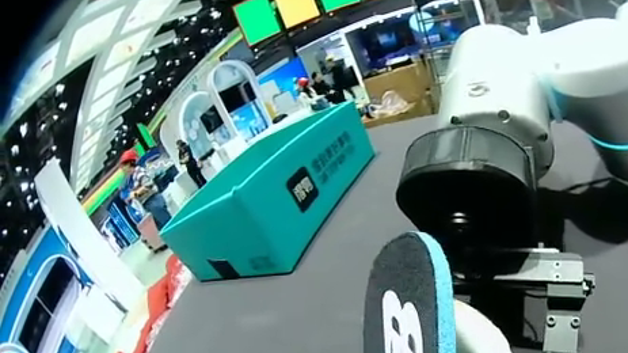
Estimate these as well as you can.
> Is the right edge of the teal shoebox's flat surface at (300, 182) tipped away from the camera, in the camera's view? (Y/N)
Y
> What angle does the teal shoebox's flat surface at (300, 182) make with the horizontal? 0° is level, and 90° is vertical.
89°
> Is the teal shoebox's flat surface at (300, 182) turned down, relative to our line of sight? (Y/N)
N
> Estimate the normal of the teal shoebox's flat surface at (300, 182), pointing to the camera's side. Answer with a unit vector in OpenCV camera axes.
(0.75, -0.20, -0.63)
